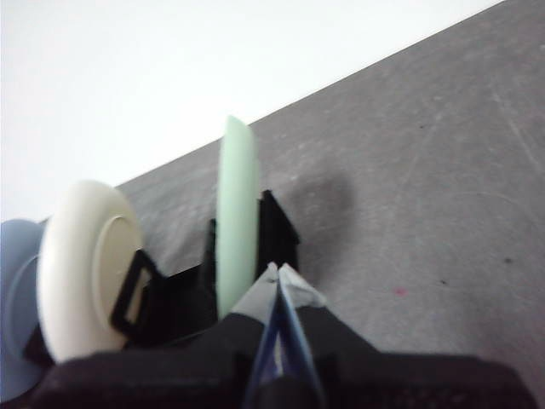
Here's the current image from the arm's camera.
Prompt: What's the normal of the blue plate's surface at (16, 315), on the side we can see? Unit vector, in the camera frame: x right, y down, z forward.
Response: (1.00, 0.00, -0.08)

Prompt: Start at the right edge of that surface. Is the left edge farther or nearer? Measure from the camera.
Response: nearer

